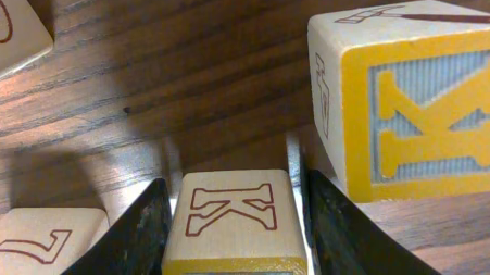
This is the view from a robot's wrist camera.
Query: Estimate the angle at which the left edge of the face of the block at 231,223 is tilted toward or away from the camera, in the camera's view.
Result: Away from the camera by 7 degrees.
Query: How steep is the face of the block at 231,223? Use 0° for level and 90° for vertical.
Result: 88 degrees.
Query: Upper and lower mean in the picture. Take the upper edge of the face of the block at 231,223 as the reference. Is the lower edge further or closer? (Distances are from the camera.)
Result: Closer.
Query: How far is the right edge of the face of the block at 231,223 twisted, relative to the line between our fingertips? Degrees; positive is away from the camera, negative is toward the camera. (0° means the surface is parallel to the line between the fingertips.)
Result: -5
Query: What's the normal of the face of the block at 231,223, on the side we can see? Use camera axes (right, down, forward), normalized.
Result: (-0.07, -0.86, -0.51)
